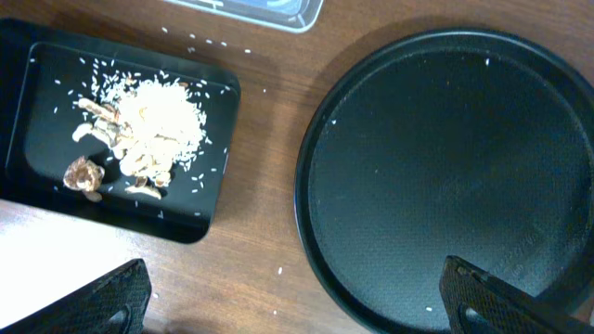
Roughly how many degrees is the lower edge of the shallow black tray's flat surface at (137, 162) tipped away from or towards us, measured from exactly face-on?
1° away from us

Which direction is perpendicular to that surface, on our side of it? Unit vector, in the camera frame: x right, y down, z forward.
(-0.01, 0.03, -1.00)

